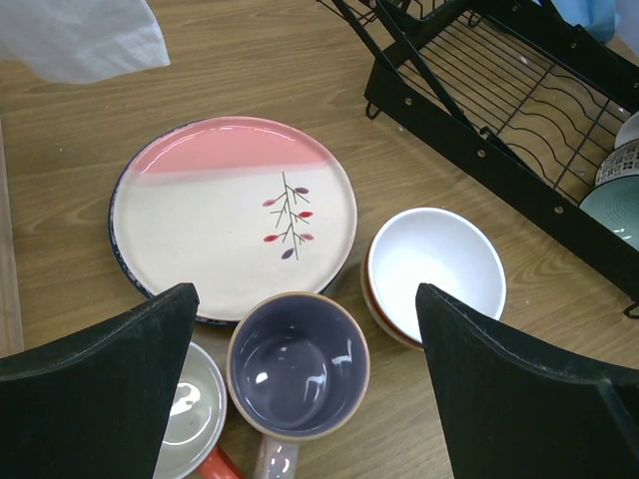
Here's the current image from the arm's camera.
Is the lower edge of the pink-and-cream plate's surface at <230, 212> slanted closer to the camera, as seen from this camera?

Yes

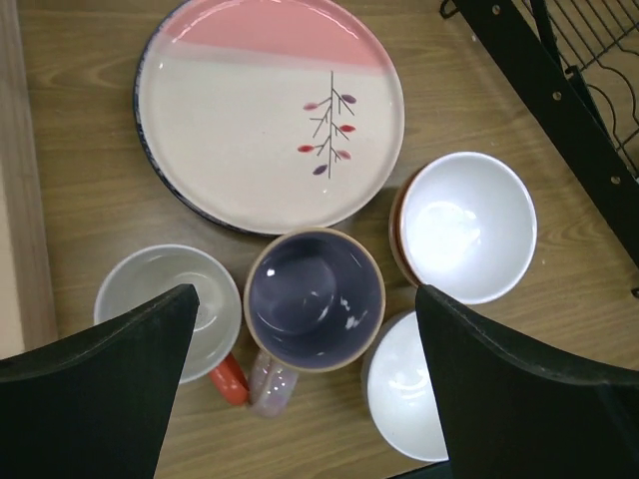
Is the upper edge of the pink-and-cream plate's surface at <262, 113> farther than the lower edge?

Yes

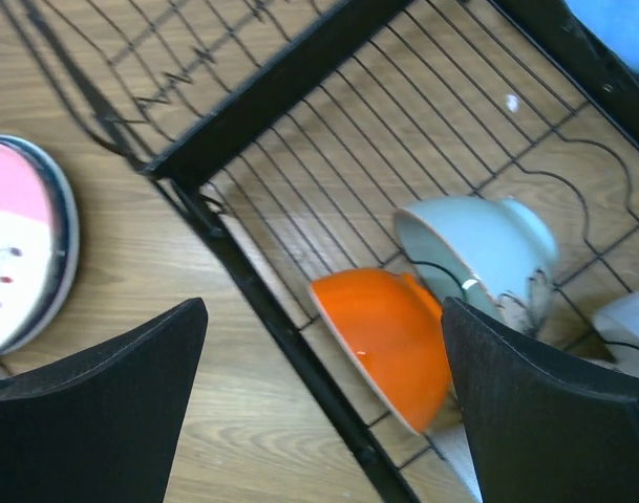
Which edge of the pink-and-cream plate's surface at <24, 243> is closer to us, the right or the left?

Right

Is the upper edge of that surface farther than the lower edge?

Yes

